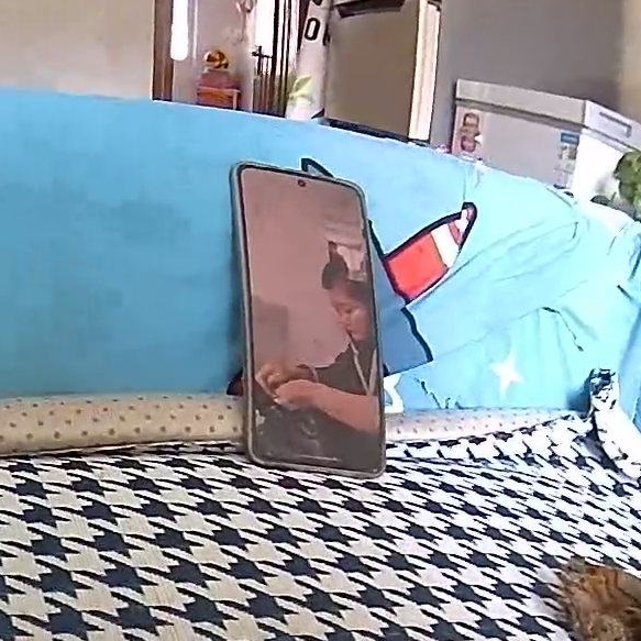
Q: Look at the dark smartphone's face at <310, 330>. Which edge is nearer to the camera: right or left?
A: The left edge
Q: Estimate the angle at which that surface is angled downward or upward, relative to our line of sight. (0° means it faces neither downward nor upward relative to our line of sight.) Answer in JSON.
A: {"direction": "up", "degrees": 18}
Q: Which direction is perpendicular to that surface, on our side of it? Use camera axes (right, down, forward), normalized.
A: (0.41, -0.30, -0.86)
